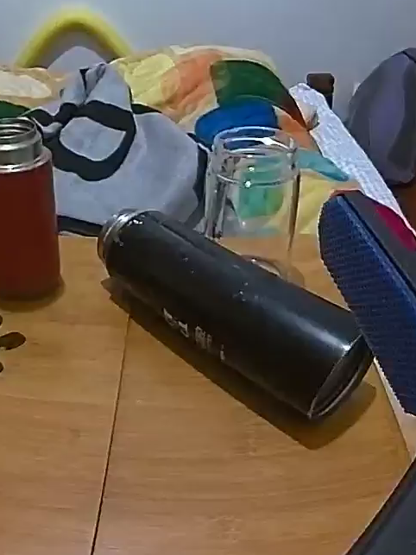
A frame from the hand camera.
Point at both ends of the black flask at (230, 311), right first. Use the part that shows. (360, 385) and (102, 229)
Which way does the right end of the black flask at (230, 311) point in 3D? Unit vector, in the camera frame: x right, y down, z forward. (0.69, 0.42, -0.59)
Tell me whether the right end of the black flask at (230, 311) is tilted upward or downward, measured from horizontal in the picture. down
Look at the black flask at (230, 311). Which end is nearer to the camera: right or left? the right end
